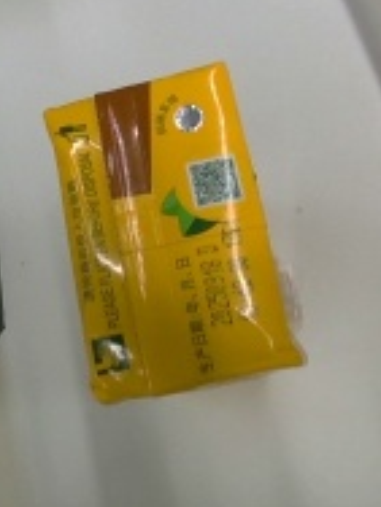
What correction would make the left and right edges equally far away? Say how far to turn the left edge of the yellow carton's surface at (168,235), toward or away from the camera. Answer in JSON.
{"turn": "toward", "degrees": 6}
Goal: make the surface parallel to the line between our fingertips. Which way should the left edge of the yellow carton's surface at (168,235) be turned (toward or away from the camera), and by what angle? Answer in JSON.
{"turn": "toward", "degrees": 6}
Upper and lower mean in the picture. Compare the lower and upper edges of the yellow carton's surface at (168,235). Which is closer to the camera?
the lower edge
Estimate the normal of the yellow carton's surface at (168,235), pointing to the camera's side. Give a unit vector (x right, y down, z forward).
x=-0.07, y=-0.16, z=-0.98
